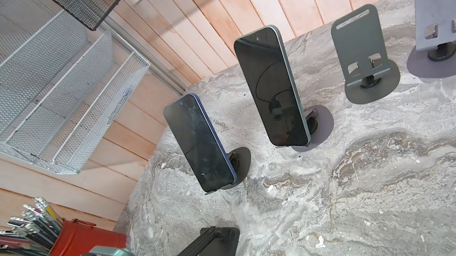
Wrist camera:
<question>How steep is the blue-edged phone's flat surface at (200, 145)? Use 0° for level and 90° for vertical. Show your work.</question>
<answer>Normal (right, down, forward): x=-0.51, y=0.19, z=-0.84
Up: x=-0.68, y=-0.56, z=-0.48
Result: 50 degrees</answer>
